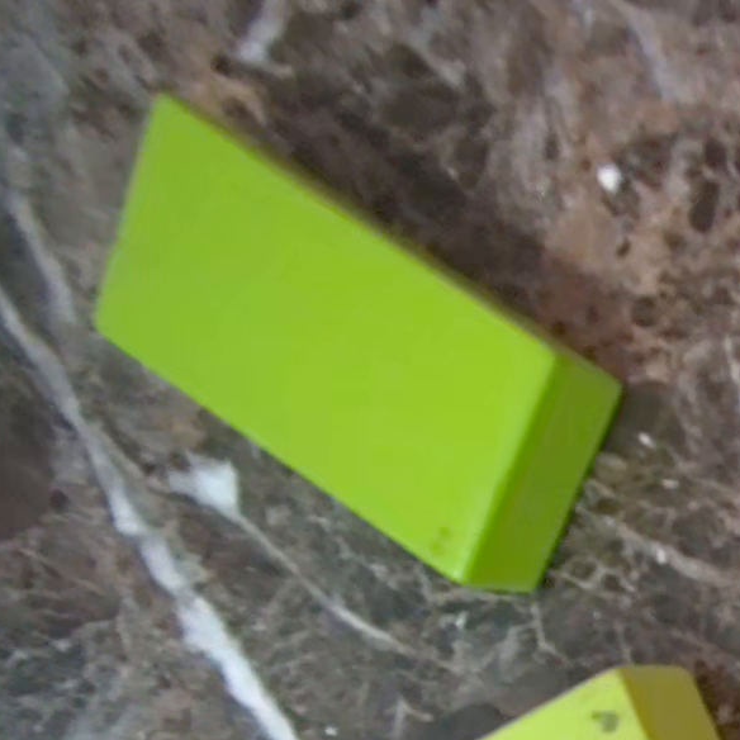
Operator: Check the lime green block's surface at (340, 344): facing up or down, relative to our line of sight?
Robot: Up.
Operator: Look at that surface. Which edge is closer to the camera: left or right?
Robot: Right.
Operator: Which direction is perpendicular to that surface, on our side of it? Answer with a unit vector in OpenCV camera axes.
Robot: [-0.72, -0.19, -0.67]
